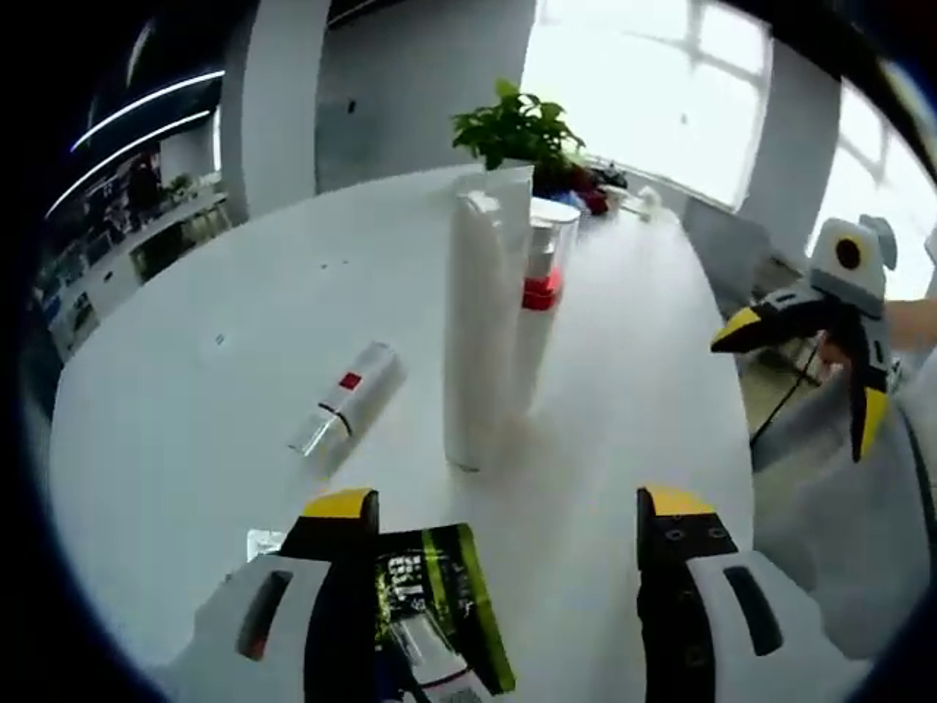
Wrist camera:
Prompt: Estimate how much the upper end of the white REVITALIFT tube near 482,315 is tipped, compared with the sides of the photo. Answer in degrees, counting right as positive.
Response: 6

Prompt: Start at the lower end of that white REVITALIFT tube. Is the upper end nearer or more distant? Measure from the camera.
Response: Nearer.

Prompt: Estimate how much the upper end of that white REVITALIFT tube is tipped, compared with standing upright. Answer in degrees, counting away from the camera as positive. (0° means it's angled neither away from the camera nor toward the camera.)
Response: 1

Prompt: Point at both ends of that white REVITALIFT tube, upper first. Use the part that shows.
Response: 499,163 and 469,469

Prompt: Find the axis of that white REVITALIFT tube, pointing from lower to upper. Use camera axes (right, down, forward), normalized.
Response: (0.05, -0.77, -0.64)

